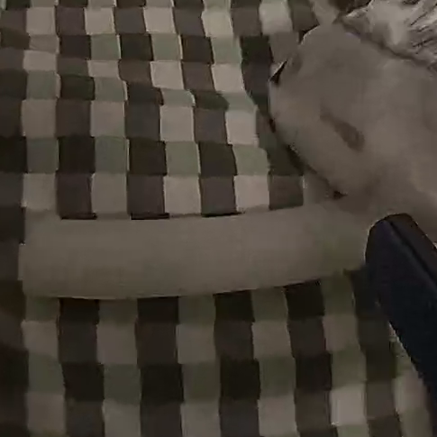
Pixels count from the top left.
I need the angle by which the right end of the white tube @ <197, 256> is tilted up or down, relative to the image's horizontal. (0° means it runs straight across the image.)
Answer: 5° up.
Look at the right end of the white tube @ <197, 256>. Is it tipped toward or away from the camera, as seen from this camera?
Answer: Away.
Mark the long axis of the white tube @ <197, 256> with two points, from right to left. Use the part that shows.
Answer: <374, 234> and <18, 265>
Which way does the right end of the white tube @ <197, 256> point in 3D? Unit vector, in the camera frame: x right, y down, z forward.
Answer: x=0.98, y=-0.08, z=0.19
